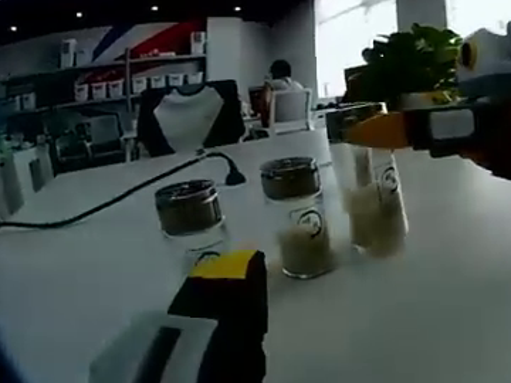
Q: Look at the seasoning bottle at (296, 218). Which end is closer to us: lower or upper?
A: the upper end
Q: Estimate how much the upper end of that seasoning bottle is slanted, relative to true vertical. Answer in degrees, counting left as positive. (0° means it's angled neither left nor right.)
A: 2
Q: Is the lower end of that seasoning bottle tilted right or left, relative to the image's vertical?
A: right
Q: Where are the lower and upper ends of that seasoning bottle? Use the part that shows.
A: (311, 277) and (285, 158)
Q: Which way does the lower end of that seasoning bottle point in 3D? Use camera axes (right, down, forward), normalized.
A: (0.19, 0.96, 0.20)
